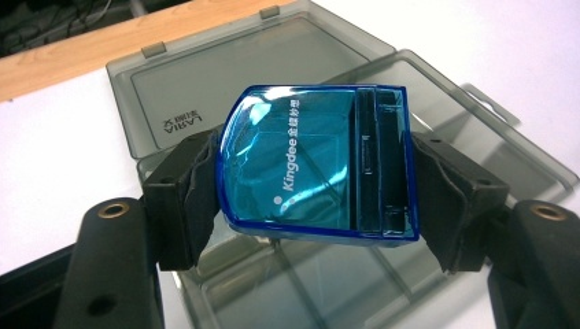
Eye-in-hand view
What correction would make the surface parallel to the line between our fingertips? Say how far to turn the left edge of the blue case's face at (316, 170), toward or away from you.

Turn it 5° toward me.

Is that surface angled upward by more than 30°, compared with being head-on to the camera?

No.

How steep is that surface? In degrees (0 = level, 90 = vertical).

14°.

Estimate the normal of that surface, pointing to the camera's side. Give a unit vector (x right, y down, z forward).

x=-0.08, y=-0.34, z=-0.94

